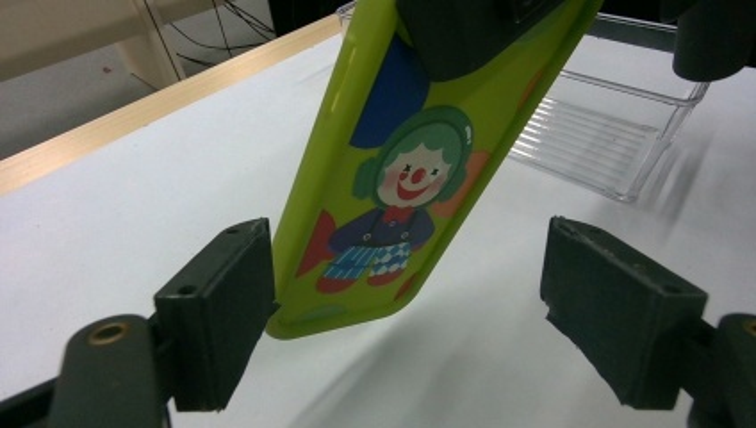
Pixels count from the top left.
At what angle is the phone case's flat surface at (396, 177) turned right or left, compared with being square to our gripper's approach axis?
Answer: 33° right
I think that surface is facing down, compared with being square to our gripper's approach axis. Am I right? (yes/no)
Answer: yes
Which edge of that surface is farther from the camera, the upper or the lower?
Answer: lower
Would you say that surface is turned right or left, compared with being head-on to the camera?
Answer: right
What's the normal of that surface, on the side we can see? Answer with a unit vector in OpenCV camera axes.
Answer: x=0.50, y=0.62, z=-0.60
